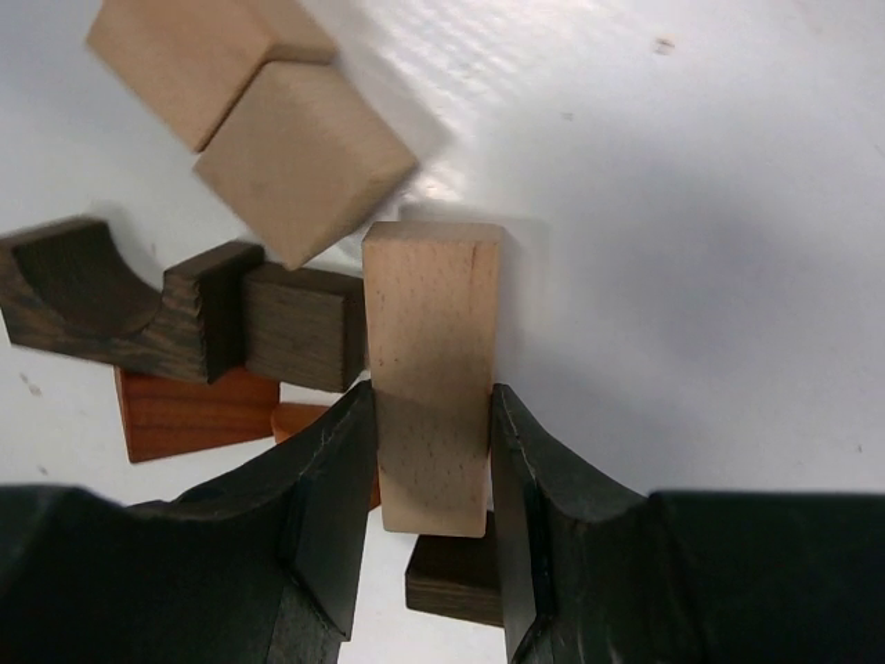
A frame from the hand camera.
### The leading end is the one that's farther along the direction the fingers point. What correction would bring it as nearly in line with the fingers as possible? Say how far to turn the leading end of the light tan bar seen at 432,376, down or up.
turn it down by 65°

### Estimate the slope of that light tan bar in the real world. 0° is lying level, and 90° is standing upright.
1°

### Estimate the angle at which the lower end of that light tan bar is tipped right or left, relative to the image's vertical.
right by 1°

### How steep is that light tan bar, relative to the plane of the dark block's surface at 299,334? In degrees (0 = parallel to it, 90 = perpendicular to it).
2°

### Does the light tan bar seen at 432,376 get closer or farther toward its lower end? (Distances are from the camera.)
farther

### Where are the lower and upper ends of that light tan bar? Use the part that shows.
434,538 and 430,220

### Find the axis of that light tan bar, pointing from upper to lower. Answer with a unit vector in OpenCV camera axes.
[0.00, 0.90, 0.43]

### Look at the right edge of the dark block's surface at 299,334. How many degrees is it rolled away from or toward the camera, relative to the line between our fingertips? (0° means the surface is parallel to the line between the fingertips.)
toward the camera by 10°

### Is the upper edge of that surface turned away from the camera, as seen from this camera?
no

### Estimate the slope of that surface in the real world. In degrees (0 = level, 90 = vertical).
1°

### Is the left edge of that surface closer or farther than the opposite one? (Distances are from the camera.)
farther

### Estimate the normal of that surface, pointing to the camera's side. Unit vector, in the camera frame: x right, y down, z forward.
[-0.21, 0.39, -0.90]

